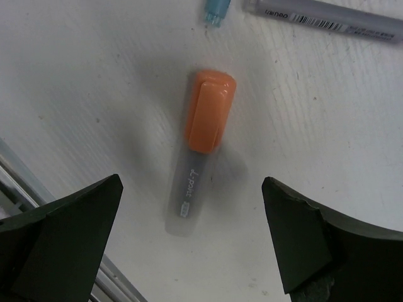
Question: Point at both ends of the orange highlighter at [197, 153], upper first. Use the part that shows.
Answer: [220, 72] and [174, 234]

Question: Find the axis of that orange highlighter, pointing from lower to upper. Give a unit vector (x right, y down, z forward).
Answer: x=0.23, y=-0.80, z=-0.56

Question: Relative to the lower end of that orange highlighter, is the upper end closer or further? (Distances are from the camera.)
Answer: Closer.

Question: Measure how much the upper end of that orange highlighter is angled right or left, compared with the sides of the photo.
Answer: 16 deg right.

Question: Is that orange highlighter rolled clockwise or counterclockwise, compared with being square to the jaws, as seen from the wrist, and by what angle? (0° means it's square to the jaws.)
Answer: 13 deg clockwise.

